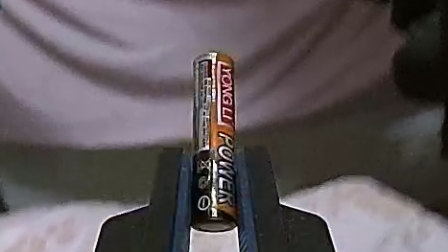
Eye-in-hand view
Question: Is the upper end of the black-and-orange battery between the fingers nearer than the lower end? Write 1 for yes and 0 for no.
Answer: 0

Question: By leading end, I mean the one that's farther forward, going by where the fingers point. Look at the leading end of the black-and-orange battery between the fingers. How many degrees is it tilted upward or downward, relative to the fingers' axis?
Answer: 26 degrees upward

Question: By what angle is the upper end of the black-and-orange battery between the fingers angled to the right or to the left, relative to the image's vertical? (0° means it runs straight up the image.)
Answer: 1 degree to the left

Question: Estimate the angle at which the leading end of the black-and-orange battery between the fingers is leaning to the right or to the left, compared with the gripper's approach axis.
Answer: 0 degrees

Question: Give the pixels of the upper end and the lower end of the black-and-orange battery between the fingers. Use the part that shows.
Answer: (x=213, y=52) and (x=216, y=230)

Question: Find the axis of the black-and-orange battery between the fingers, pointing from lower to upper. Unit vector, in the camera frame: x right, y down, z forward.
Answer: x=-0.03, y=-0.79, z=0.62

